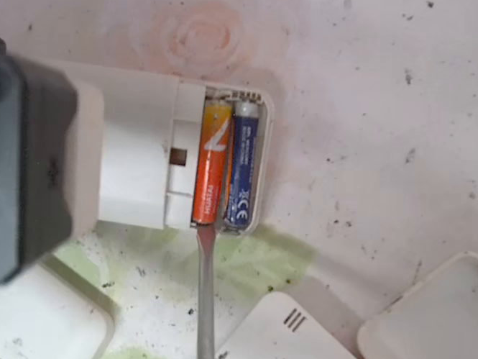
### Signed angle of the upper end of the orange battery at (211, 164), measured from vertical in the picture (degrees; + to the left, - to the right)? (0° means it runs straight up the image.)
-7

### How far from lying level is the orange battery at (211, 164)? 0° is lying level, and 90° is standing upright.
15°

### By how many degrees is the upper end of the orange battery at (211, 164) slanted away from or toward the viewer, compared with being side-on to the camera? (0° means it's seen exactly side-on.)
2° away

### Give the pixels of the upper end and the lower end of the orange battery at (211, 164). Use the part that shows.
(220, 97) and (203, 227)

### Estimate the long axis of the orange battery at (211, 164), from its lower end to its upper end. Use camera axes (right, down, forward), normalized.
(0.14, -0.99, 0.01)

